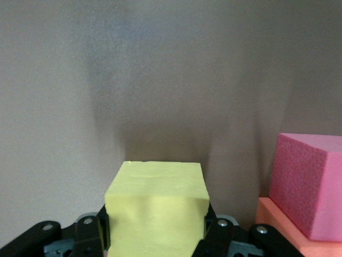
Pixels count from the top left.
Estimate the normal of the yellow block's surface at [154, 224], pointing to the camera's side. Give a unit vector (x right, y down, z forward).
(0.02, 0.24, -0.97)
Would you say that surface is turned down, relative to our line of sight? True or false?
true
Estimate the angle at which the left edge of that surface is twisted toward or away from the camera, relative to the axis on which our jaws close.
toward by 2 deg
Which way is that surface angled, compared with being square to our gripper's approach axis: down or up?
down
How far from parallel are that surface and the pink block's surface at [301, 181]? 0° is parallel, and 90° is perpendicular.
89 deg
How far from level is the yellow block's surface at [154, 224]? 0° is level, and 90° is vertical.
4 deg
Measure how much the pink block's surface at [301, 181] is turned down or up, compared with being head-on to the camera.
0 deg
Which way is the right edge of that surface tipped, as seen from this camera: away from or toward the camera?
toward
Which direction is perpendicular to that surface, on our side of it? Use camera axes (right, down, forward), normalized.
(-1.00, -0.07, -0.02)
